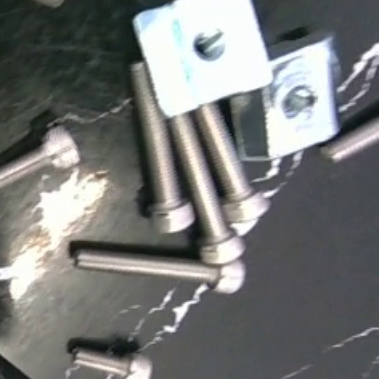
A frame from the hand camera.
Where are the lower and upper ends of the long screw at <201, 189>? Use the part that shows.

<226, 263> and <177, 116>

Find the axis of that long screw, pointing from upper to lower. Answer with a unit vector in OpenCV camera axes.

(0.29, 0.85, 0.44)

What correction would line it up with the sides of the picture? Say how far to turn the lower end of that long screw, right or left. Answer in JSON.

{"turn": "left", "degrees": 19}

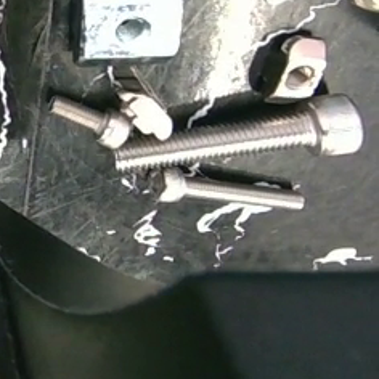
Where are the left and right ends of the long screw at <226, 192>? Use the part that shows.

<155, 183> and <304, 201>

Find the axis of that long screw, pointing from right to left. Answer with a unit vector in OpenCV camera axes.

(-0.85, -0.08, -0.52)

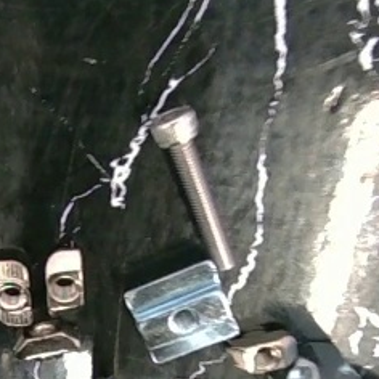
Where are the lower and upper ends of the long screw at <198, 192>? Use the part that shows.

<226, 271> and <168, 111>

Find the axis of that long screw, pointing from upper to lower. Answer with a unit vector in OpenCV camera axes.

(0.33, 0.86, 0.39)

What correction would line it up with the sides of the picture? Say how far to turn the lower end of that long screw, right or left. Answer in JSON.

{"turn": "left", "degrees": 20}

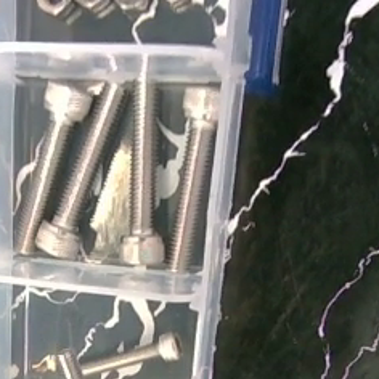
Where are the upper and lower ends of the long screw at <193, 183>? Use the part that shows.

<207, 87> and <180, 271>

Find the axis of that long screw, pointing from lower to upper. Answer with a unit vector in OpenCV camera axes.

(0.14, -0.99, -0.06)

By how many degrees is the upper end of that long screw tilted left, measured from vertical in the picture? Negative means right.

-8

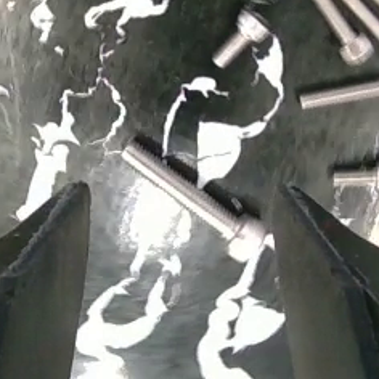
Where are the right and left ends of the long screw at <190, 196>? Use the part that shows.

<259, 244> and <123, 149>

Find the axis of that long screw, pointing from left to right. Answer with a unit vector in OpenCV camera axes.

(0.80, 0.56, 0.22)

